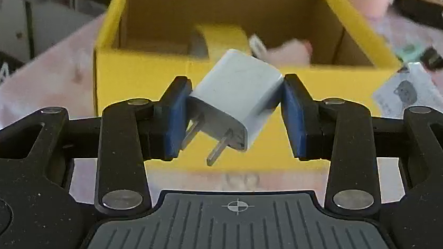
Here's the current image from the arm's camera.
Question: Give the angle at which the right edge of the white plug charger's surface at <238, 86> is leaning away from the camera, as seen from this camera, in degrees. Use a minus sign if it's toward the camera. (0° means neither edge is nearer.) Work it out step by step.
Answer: Normal (right, down, forward): x=-0.03, y=-0.47, z=-0.88
Result: 0

